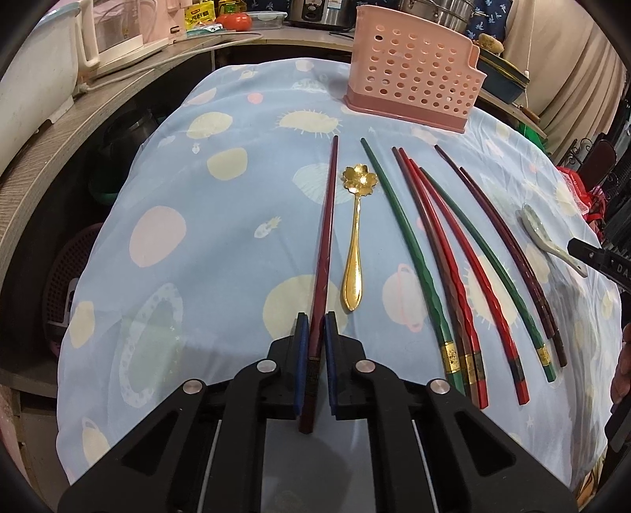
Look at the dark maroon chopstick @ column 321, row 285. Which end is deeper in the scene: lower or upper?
Upper
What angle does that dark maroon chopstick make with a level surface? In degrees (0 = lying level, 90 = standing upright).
1 deg
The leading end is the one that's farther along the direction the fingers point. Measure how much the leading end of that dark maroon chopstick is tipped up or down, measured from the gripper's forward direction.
42 deg up
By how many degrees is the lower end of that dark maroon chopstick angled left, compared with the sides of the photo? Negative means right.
5
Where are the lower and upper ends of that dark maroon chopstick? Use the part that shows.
column 306, row 434 and column 334, row 135
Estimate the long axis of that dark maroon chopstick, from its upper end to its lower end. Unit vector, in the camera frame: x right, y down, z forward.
[-0.10, 0.84, -0.53]
